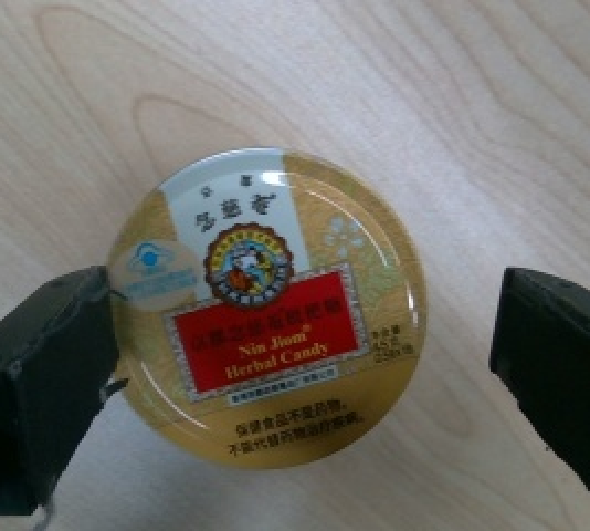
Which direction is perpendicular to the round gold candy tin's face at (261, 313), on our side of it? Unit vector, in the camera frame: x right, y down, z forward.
x=0.10, y=0.18, z=-0.98

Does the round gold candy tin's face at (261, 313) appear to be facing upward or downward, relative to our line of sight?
Downward

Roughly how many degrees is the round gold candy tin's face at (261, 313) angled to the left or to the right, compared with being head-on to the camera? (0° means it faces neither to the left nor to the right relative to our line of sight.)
2 degrees to the right

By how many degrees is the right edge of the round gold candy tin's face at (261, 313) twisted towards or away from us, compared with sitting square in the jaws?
2 degrees away from us

